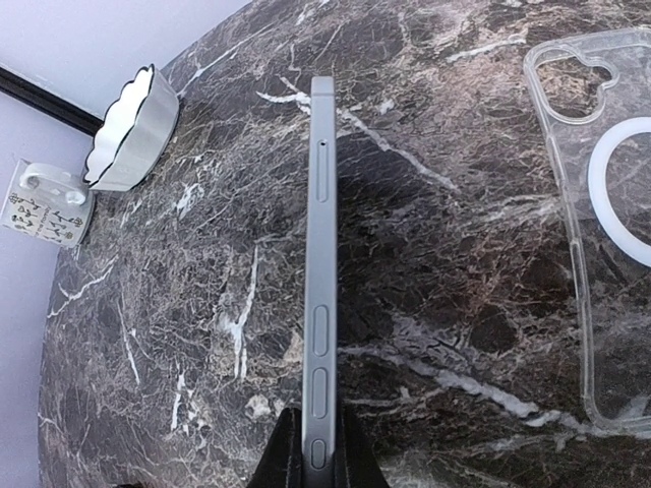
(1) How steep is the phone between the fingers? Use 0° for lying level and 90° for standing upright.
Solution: 0 deg
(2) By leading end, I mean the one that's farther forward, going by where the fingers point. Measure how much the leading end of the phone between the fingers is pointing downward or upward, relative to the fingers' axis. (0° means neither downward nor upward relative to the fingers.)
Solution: 44 deg up
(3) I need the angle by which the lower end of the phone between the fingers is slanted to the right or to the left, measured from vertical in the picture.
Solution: 1 deg left
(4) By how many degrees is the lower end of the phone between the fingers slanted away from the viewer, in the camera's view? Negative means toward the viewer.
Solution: -20
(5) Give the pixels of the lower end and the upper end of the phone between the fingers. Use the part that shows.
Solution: (x=317, y=487) and (x=324, y=77)
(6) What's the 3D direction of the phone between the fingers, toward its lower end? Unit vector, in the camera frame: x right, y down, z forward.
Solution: x=-0.01, y=0.94, z=-0.35
